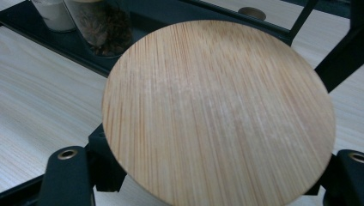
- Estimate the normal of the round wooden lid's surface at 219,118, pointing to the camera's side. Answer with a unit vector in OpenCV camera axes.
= (0.00, -0.51, -0.86)
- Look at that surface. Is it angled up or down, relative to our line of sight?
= Up.
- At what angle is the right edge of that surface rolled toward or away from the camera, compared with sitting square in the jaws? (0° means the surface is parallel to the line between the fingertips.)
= Toward by 1°.
